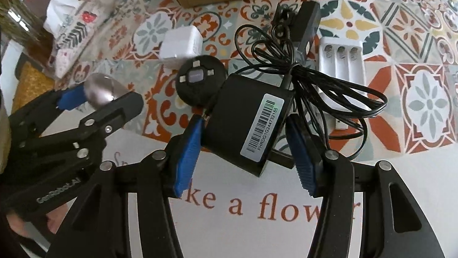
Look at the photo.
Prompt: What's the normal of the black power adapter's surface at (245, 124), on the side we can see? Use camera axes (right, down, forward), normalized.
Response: x=-0.35, y=-0.07, z=-0.93

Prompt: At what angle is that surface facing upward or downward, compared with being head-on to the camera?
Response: 5° up.

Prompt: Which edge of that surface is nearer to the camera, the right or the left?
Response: Right.

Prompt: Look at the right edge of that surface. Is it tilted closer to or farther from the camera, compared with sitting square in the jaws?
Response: Closer.

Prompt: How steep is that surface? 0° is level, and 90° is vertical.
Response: 7°.

